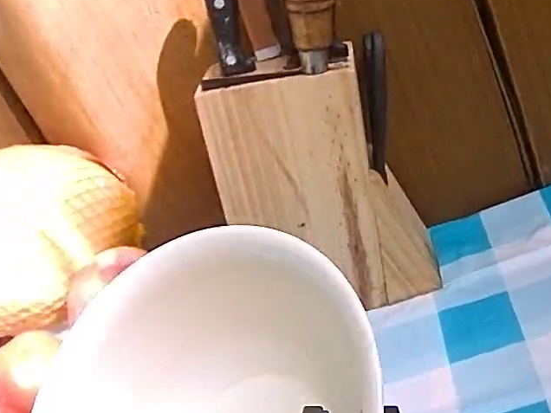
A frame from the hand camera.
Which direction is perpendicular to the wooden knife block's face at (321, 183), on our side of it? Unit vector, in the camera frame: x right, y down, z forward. (-0.08, 0.50, -0.86)
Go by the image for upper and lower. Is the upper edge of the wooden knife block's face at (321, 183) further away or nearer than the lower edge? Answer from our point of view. Nearer
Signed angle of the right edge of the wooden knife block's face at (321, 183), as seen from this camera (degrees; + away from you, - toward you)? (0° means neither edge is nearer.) -1
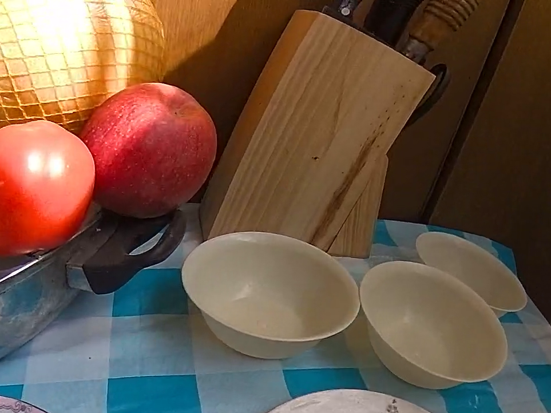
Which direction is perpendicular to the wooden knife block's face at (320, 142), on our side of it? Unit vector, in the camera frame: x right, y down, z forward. (0.19, 0.45, -0.87)
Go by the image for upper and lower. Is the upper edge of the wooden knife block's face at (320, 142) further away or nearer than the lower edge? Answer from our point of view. Nearer
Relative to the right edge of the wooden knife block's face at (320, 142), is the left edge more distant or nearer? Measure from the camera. Nearer
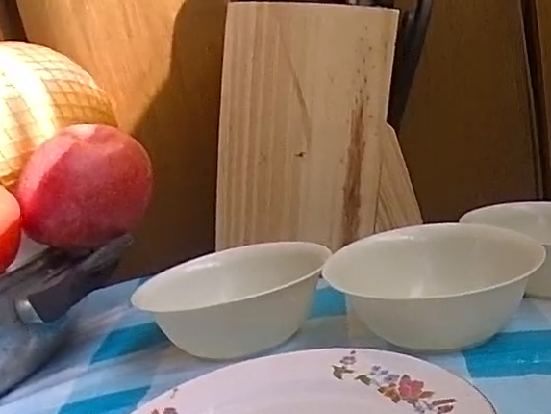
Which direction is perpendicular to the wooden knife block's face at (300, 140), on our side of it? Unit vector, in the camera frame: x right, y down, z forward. (-0.08, 0.20, -0.98)
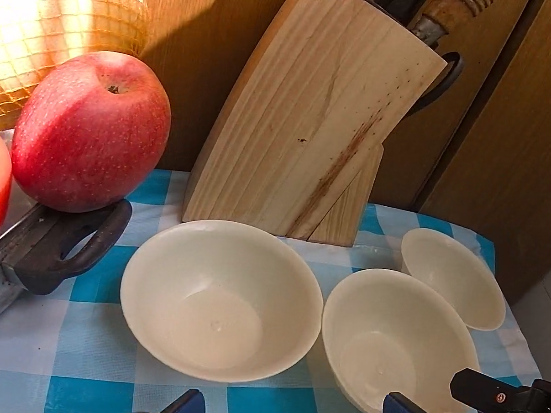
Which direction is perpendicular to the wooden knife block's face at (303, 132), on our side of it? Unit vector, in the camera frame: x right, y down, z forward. (0.08, 0.59, -0.81)
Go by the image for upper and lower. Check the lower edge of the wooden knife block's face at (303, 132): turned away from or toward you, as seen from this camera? Away from me
